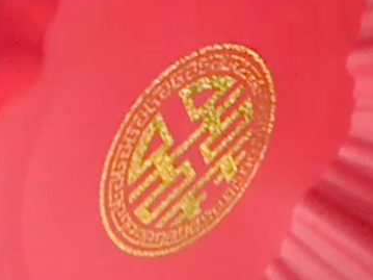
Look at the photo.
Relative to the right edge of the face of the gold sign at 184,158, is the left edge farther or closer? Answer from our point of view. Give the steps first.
Normal (right, down, forward): (0.64, 0.51, -0.58)
Result: Closer
